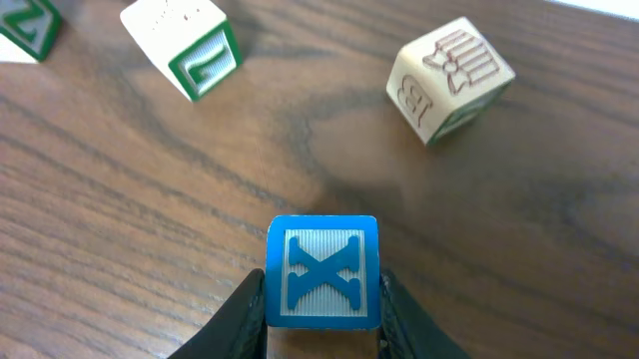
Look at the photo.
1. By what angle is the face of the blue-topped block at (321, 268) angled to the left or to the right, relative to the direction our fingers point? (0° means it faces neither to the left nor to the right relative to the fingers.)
Left by 2°.
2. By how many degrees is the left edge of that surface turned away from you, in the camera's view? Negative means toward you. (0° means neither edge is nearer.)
1
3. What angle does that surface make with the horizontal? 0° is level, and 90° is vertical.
1°.
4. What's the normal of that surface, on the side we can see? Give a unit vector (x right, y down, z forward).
x=-0.02, y=-0.29, z=-0.96
